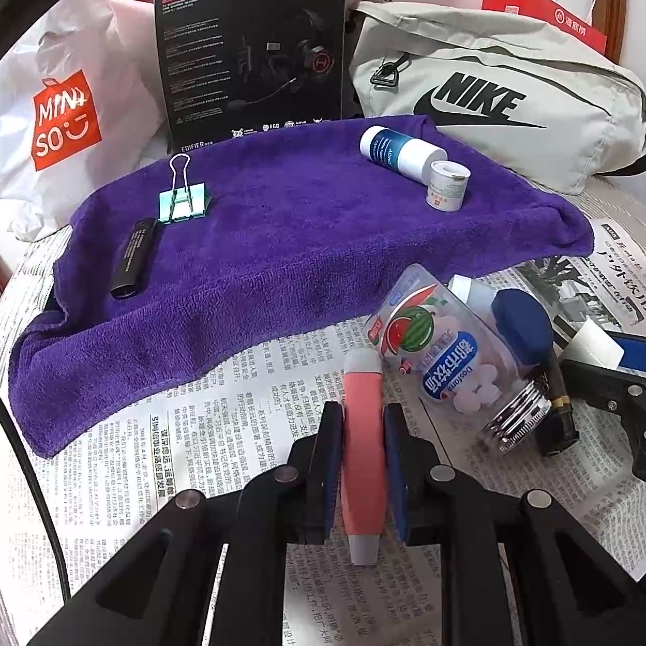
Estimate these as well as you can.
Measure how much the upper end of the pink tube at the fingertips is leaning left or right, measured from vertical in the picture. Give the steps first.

Ends: upper [363, 345]; lower [363, 565]
Result: 0°

